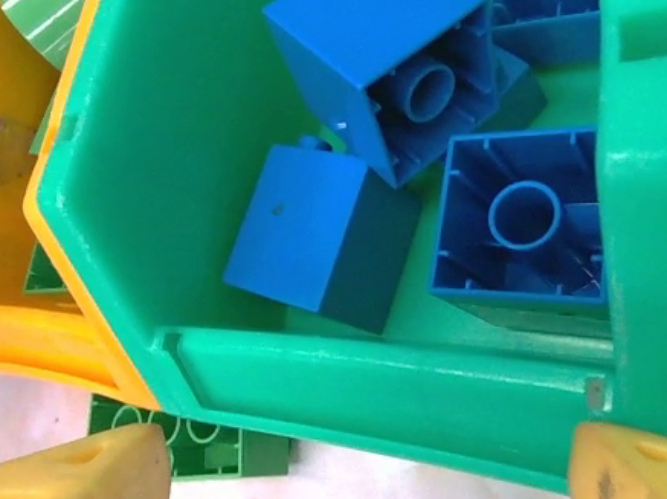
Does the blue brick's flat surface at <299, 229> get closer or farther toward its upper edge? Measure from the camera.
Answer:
farther
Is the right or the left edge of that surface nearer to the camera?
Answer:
right
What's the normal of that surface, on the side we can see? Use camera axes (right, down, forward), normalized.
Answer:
(-0.53, -0.28, -0.80)
